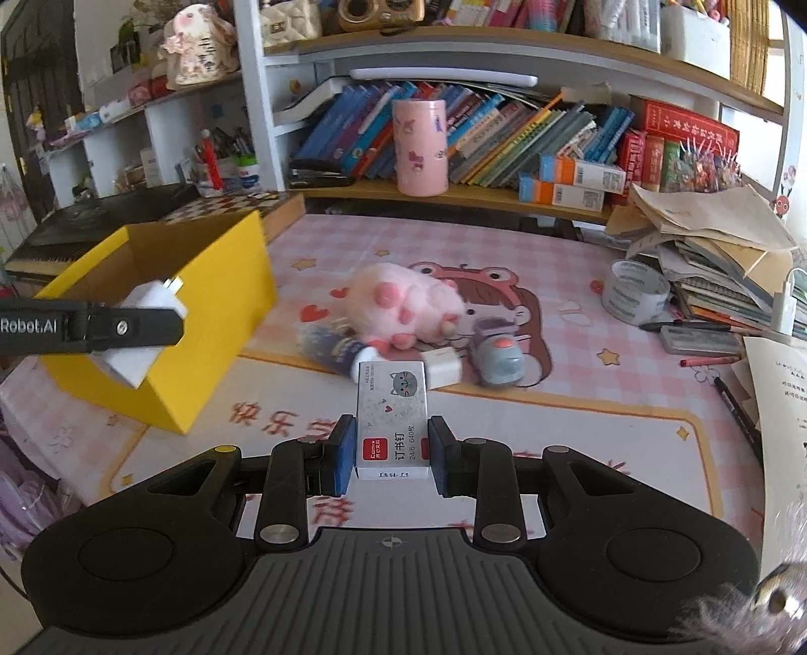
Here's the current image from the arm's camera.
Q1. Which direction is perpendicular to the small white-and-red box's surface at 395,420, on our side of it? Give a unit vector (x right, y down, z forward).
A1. [-0.02, -0.71, -0.70]

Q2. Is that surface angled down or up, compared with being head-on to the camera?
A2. up

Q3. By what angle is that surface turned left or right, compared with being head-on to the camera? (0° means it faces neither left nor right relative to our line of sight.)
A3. 2° left

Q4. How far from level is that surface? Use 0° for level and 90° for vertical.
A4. 7°

